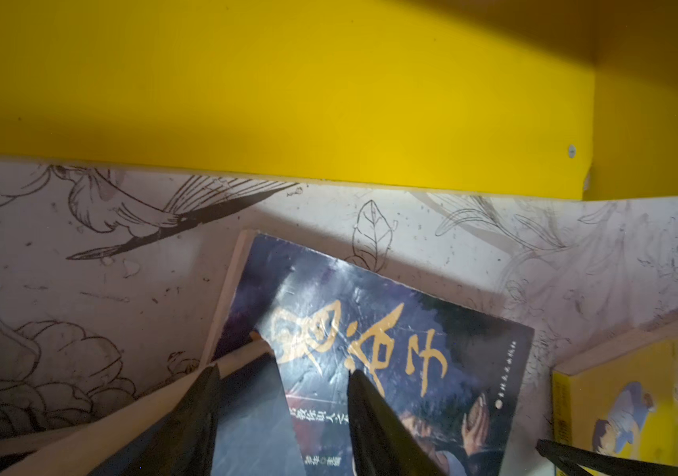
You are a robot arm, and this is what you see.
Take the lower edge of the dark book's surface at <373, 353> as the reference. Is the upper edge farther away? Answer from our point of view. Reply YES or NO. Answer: NO
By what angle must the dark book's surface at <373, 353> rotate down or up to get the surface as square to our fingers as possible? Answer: Turn it down by 22°
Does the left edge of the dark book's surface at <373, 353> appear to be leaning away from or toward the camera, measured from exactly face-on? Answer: Toward
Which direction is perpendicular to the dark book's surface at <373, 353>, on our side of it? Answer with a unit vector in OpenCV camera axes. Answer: (0.50, 0.08, -0.86)
